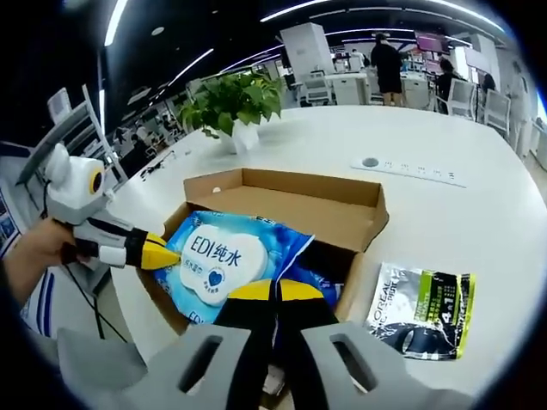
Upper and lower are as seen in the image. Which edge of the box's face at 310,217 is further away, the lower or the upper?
The upper edge.
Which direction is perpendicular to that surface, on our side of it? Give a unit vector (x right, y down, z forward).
[-0.01, -0.95, -0.30]
